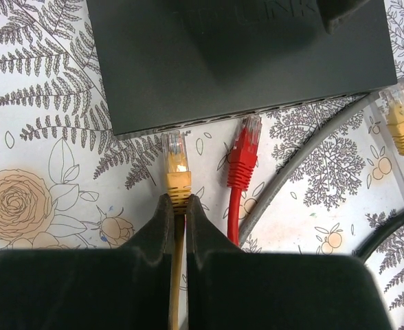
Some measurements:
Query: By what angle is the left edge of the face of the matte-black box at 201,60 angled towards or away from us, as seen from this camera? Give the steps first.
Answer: Normal (right, down, forward): [0.16, 0.02, -0.99]
Result: Towards us by 9°.
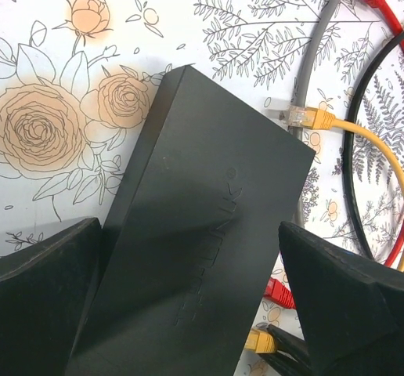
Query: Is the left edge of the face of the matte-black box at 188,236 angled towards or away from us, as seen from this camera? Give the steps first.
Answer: Normal (right, down, forward): [0.48, 0.17, -0.86]
Result: Towards us.
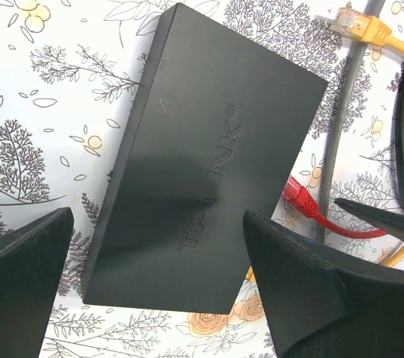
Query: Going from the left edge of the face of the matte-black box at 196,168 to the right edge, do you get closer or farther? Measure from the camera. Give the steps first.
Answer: Normal (right, down, forward): [0.43, 0.28, -0.86]
Result: Farther.
